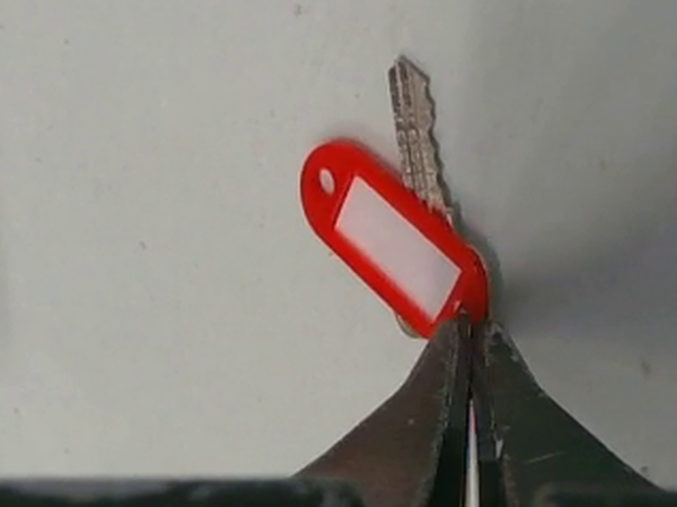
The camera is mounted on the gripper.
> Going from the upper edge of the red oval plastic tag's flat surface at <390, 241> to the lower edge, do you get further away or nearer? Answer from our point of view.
further away
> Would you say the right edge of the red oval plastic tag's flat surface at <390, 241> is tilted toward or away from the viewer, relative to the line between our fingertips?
toward
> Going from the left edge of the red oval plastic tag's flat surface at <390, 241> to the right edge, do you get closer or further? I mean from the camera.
closer
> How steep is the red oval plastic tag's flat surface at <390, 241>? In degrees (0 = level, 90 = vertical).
3 degrees
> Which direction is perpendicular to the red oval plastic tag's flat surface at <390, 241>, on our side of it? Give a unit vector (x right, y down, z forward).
x=-0.67, y=0.23, z=-0.71
